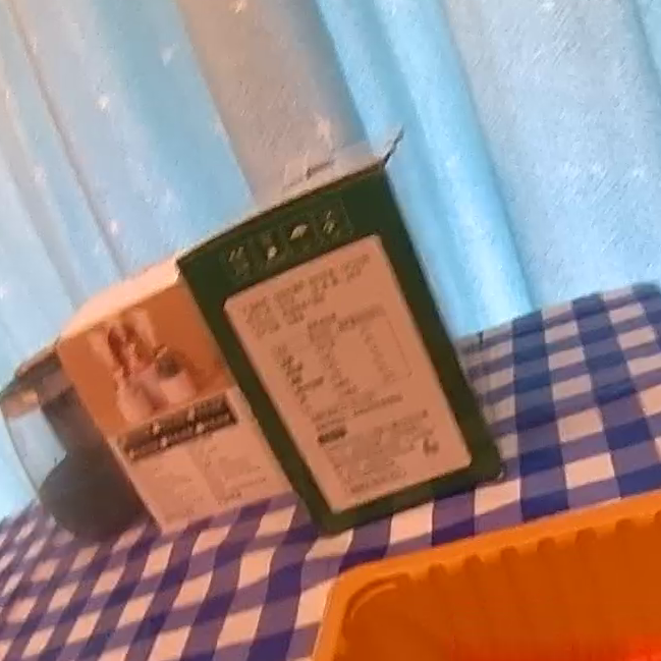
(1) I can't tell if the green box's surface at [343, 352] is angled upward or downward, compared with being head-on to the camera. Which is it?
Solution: Down.
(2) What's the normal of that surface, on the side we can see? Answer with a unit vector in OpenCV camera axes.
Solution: [-0.12, 0.34, -0.93]
